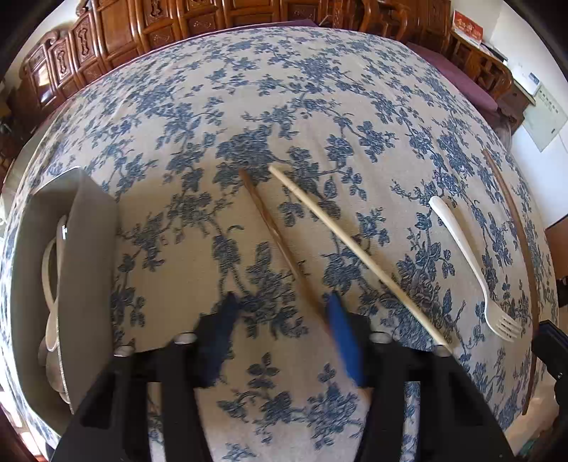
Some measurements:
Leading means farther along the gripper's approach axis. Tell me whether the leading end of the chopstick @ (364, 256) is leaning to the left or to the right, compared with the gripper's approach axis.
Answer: Left
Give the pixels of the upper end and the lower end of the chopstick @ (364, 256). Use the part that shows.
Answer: (268, 167) and (449, 352)
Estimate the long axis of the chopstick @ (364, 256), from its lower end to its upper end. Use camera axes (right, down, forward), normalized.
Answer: x=-0.67, y=-0.68, z=0.31
